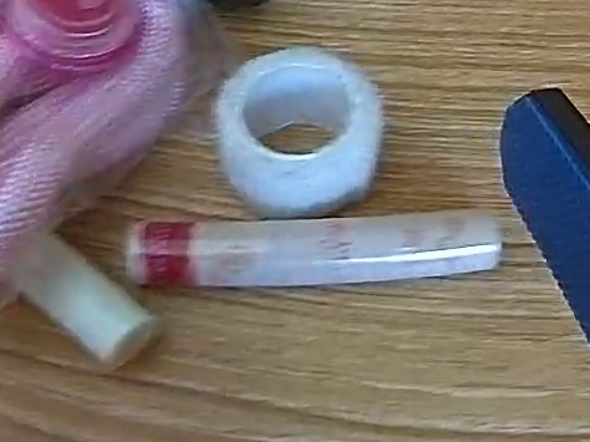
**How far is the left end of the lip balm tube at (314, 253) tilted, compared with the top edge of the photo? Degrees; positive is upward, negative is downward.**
-2

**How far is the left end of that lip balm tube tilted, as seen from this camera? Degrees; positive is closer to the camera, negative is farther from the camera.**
1

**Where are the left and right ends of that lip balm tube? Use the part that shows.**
(126, 252) and (501, 239)

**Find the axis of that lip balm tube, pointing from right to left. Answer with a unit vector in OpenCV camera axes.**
(-1.00, 0.01, 0.01)

